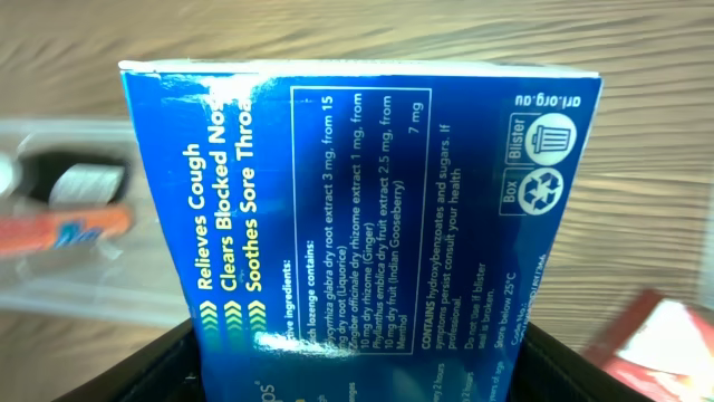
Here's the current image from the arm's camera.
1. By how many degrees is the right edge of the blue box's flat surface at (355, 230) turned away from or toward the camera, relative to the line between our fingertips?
1° away.
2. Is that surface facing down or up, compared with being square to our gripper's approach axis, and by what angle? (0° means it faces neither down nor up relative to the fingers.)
6° up.
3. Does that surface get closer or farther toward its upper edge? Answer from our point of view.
Closer.
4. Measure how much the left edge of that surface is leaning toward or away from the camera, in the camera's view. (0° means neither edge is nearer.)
0°.
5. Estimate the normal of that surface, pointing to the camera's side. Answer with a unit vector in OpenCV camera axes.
(0.01, 0.33, -0.94)
